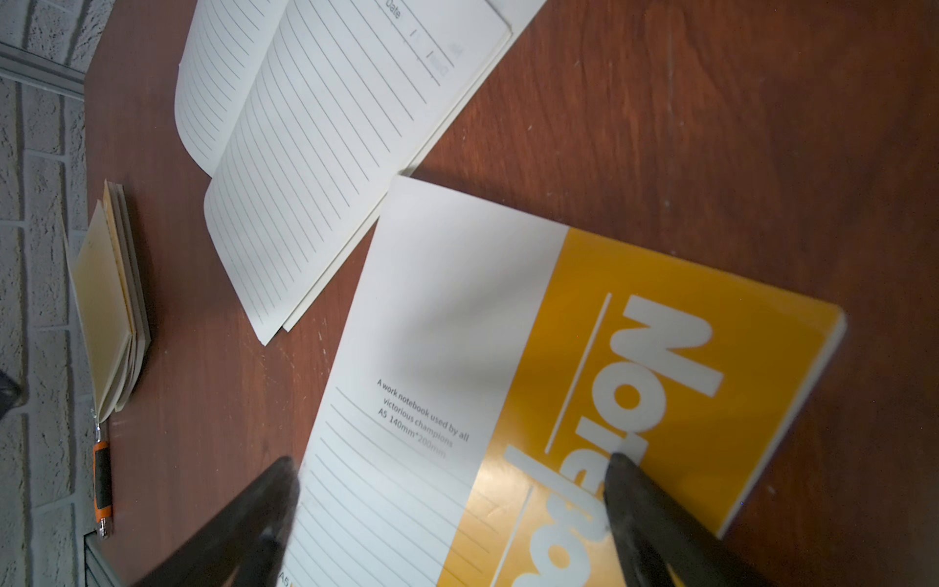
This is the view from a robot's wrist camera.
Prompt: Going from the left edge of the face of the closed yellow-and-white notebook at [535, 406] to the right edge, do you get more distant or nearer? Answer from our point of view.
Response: nearer

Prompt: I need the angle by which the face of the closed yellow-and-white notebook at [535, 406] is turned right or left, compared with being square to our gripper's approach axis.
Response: left by 36°

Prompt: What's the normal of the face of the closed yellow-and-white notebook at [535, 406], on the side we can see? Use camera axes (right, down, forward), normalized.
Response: [-0.51, 0.02, -0.86]

